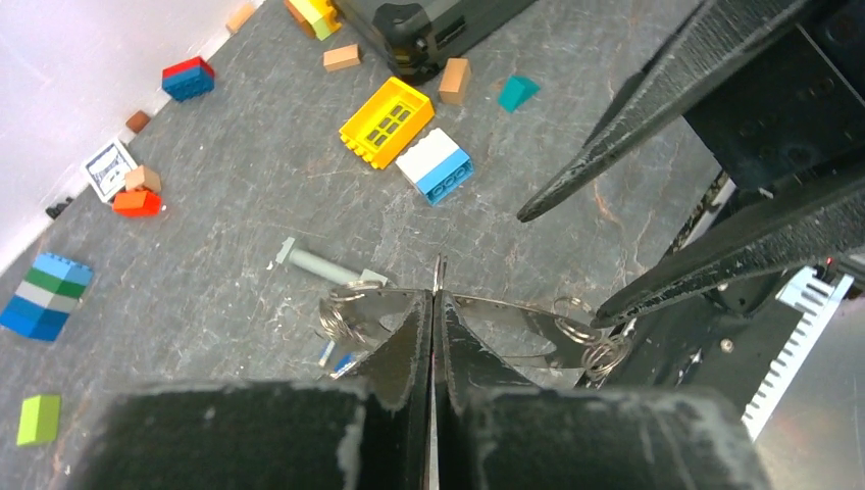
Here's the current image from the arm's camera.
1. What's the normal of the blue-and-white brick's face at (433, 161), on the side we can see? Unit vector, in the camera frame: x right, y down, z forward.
[-0.25, -0.34, -0.91]
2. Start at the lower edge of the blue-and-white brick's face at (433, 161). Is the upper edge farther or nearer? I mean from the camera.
farther
